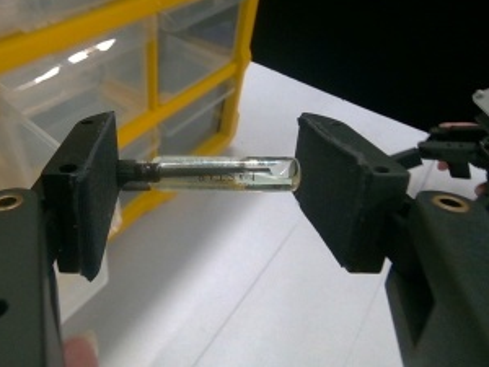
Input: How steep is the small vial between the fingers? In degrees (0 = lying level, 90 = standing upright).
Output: 5 degrees
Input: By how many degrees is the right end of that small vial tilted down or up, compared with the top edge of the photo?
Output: 0 degrees
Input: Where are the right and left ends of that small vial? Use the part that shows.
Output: 299,175 and 121,174
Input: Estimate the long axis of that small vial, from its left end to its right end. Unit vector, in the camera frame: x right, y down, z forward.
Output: x=0.99, y=0.00, z=0.13
